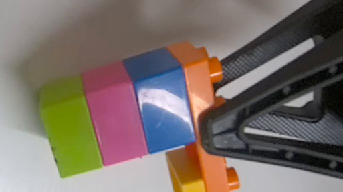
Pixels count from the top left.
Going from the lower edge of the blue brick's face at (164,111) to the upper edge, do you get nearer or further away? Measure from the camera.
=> nearer
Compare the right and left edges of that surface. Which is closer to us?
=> left
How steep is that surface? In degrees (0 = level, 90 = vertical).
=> 24°
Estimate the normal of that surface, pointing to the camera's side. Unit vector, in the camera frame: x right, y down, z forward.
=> x=0.39, y=0.21, z=-0.90
